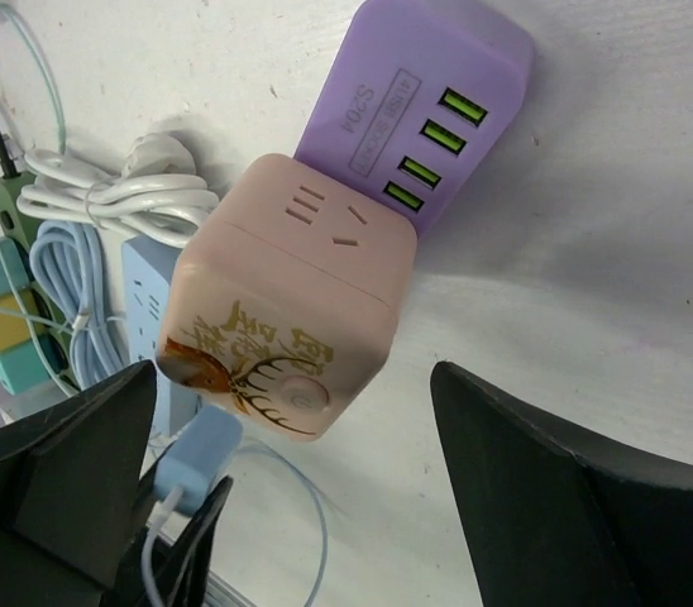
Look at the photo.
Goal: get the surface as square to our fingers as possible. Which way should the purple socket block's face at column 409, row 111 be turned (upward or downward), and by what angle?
turn it down by 15 deg

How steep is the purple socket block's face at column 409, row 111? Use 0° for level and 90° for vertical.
19 deg

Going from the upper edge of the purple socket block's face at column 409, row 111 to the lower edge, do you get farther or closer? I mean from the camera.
farther

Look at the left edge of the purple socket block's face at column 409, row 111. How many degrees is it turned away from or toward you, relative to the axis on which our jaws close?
away by 21 deg

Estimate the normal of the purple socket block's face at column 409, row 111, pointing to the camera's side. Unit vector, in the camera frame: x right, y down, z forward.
x=-0.28, y=0.52, z=-0.80

